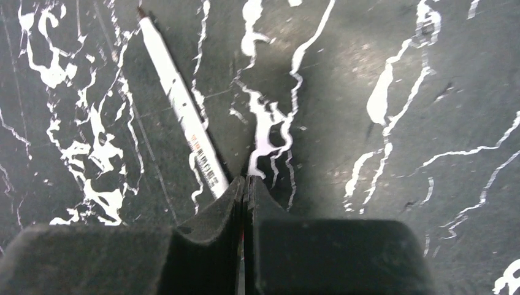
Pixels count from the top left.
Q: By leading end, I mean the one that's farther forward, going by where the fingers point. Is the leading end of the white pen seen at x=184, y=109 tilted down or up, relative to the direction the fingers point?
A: up
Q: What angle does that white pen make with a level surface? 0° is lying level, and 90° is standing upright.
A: 0°
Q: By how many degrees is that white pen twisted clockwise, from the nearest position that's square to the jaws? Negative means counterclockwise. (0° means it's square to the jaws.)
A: -27
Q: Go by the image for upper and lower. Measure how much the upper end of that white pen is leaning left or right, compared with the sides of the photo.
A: 25° left
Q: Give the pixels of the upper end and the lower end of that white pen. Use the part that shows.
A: x=138, y=7 and x=224, y=194
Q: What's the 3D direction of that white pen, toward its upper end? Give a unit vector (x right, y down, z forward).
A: (-0.37, -0.91, -0.20)
